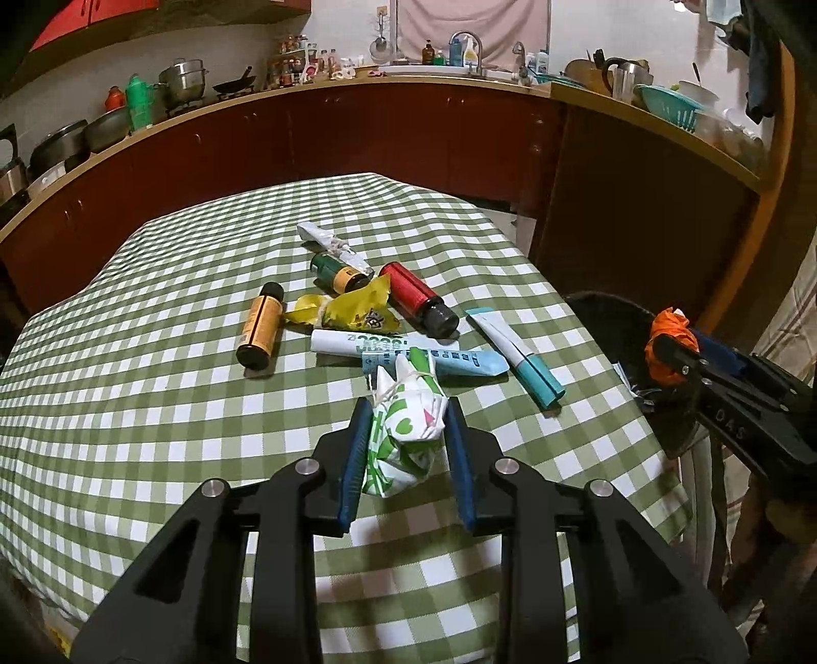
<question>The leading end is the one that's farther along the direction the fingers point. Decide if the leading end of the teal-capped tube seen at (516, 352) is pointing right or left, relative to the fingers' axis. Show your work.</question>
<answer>Ends: upper (475, 302); lower (555, 403)
Axis, lower to upper (right, down, forward): x=-0.35, y=-0.64, z=0.68
Fingers: x=-0.01, y=-0.27, z=0.96
Result: left</answer>
